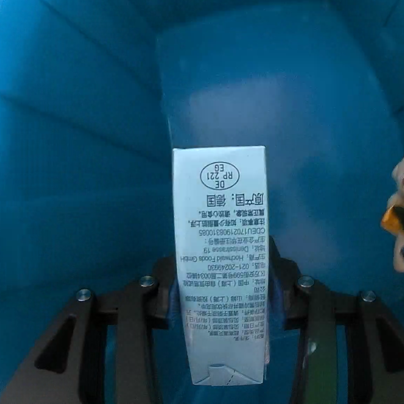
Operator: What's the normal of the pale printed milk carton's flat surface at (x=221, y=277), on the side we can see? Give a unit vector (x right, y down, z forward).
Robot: x=-0.11, y=0.01, z=-0.99
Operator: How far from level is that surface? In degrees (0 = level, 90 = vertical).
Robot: 10 deg
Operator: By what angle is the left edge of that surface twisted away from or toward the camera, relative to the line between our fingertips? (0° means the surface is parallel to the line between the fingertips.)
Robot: Away by 1 deg
